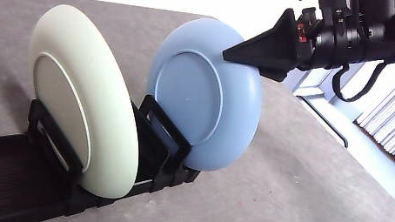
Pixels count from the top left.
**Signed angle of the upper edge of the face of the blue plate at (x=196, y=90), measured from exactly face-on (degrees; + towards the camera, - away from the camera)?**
7

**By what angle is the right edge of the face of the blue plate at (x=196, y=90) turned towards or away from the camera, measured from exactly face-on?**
Towards by 46 degrees.

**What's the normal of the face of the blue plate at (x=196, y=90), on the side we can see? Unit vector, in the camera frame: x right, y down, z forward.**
(-0.72, 0.12, -0.69)

